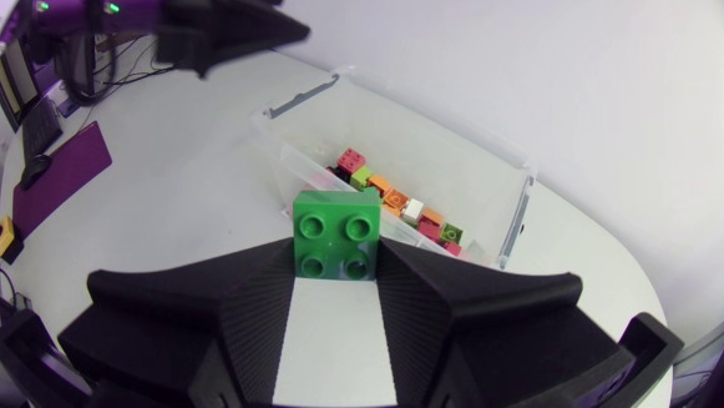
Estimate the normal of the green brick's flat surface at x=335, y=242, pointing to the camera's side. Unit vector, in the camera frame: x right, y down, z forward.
[0.07, 0.18, -0.98]
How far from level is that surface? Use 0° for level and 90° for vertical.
47 degrees.
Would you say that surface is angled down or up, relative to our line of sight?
Down.
